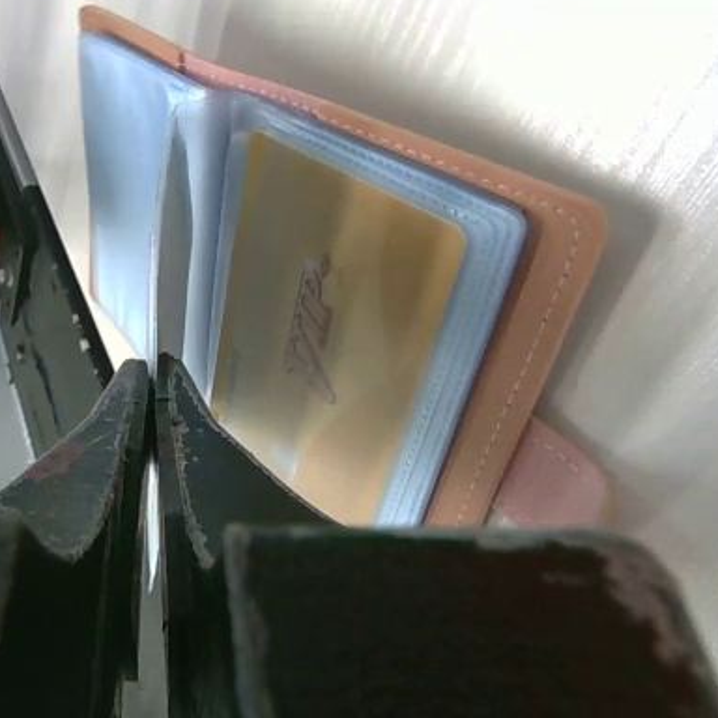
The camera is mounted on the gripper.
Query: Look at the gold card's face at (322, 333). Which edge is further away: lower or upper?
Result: lower
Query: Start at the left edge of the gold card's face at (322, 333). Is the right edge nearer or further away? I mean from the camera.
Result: nearer
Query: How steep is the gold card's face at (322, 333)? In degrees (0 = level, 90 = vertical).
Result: 13 deg
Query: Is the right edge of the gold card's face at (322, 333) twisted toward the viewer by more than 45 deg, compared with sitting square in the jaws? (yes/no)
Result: yes
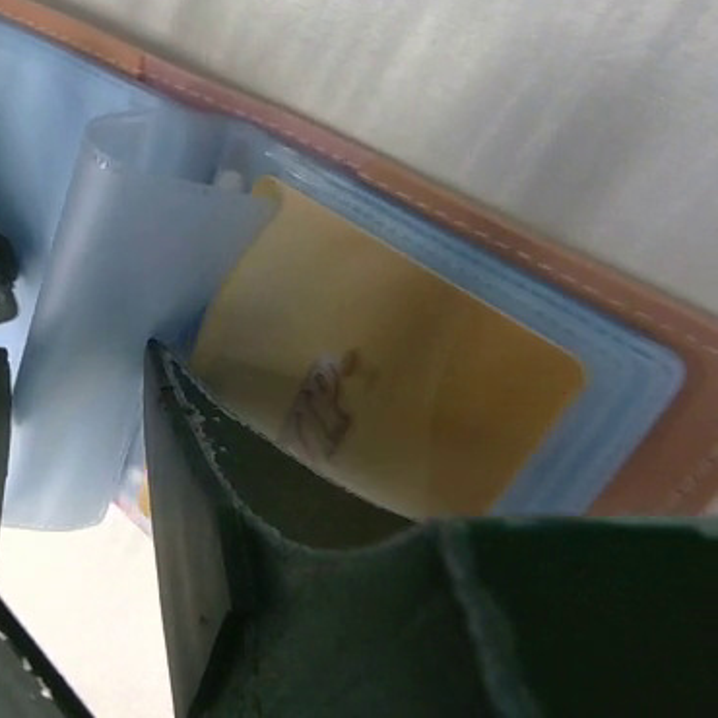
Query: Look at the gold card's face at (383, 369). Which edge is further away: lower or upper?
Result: lower
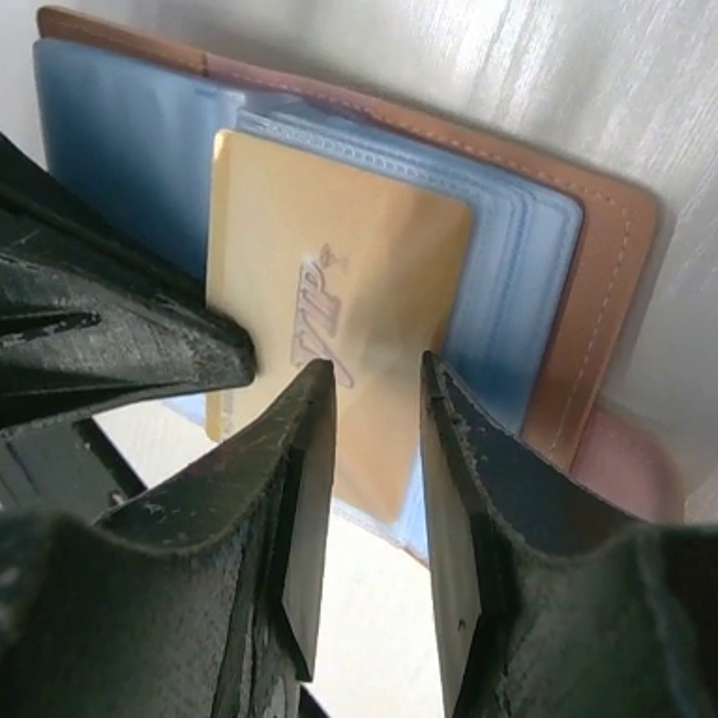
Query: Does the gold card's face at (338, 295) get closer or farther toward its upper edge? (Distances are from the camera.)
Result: closer
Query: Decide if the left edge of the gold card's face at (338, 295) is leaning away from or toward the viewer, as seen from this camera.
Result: away
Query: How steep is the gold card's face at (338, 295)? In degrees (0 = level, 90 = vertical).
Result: 17 deg
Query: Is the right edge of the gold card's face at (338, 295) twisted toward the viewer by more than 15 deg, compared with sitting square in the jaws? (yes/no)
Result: yes
